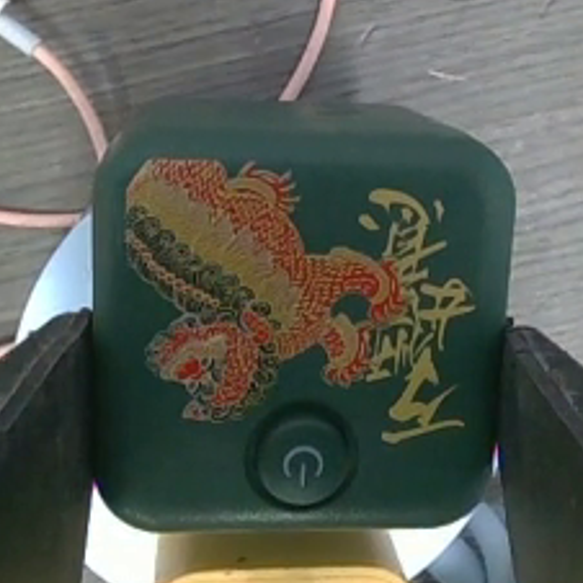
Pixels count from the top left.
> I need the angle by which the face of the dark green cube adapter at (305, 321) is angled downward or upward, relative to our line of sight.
16° downward
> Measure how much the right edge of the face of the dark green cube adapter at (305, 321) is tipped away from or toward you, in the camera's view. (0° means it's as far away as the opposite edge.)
5° away from me
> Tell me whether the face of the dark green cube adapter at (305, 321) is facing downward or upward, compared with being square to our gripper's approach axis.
upward
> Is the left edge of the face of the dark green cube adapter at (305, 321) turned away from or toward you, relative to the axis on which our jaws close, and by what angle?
5° toward me
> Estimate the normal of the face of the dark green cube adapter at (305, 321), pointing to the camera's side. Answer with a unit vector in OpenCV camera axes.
(0.06, 0.24, -0.97)
